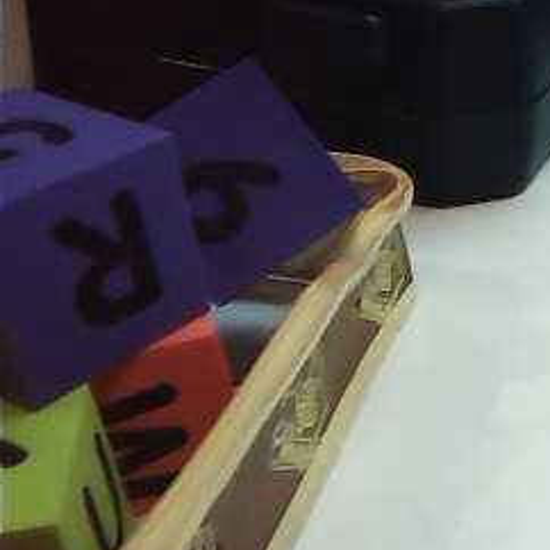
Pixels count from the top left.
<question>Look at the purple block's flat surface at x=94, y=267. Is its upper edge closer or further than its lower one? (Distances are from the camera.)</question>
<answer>closer</answer>
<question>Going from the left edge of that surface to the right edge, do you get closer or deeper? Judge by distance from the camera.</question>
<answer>deeper</answer>
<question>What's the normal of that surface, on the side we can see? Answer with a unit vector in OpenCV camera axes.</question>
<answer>[0.71, 0.26, -0.65]</answer>
